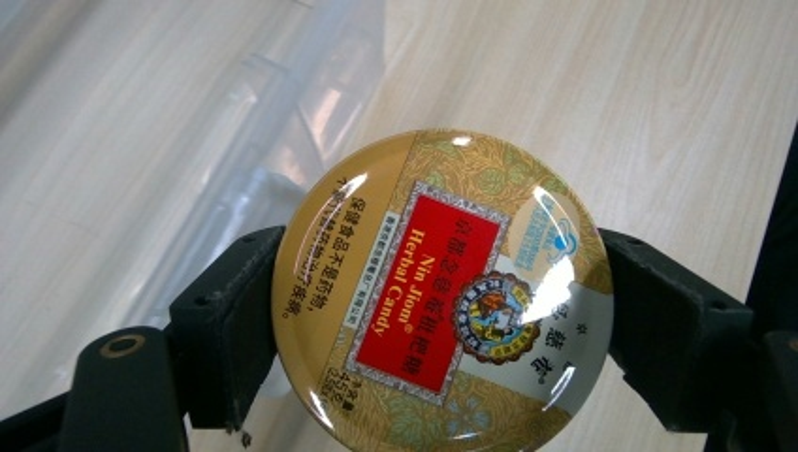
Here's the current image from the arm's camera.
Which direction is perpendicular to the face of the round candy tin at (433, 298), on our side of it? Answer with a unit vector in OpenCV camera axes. [-0.01, -0.07, -1.00]
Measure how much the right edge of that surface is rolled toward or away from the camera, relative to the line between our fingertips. 0 degrees.
